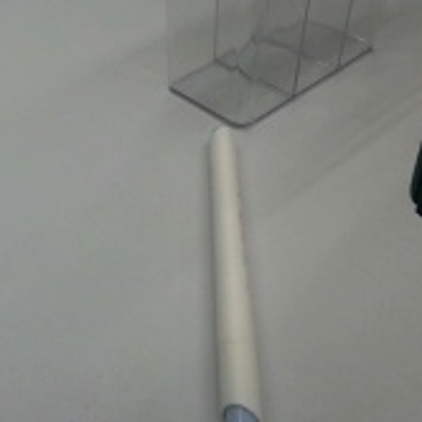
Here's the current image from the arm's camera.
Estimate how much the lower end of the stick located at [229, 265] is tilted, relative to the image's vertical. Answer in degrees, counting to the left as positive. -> -4
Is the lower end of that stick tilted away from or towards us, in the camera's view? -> towards
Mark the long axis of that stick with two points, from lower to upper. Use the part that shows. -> [239, 421] and [220, 128]
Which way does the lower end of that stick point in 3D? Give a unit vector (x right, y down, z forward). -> (0.02, 0.72, -0.69)
